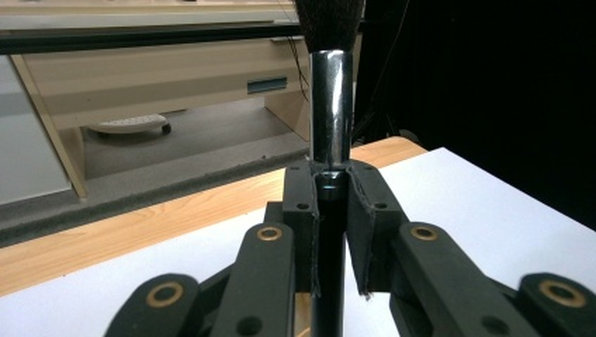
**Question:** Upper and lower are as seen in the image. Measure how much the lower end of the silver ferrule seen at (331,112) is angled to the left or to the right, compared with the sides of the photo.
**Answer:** 1 degree right

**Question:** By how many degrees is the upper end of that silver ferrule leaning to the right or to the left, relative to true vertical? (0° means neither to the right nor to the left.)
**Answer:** 8 degrees left

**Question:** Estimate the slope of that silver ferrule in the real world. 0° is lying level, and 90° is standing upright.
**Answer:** 68 degrees

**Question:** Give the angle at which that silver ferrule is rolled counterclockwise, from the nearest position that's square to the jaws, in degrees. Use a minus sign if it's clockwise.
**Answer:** 2

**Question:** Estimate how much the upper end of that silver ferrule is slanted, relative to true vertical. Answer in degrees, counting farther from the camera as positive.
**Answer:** 20

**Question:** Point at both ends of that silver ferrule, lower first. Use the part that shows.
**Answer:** (332,170) and (330,50)

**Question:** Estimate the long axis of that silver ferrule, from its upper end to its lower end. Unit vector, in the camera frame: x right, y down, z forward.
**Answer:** x=0.04, y=0.98, z=0.20

